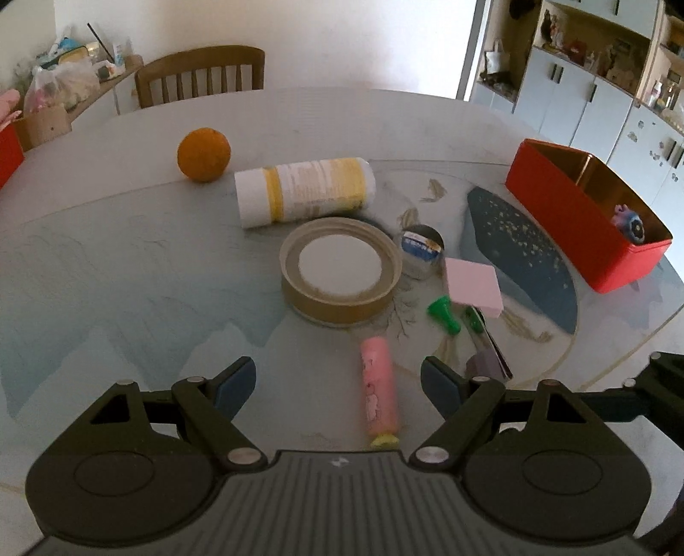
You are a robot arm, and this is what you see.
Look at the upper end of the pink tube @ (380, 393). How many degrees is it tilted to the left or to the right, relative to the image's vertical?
6° to the left
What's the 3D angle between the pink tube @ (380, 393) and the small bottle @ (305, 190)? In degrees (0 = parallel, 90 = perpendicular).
73°
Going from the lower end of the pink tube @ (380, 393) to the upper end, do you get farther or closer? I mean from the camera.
Farther
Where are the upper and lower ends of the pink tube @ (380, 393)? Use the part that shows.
(374, 337) and (386, 449)
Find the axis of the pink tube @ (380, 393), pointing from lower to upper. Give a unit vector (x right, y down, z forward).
x=-0.06, y=-0.81, z=0.58
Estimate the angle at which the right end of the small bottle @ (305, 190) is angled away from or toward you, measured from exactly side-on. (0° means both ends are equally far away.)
12° away from me
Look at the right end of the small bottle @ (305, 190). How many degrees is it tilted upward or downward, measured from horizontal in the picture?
12° upward
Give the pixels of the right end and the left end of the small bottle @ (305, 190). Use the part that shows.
(374, 177) and (237, 206)
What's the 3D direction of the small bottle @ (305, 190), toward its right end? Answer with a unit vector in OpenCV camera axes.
x=0.94, y=-0.26, z=0.24
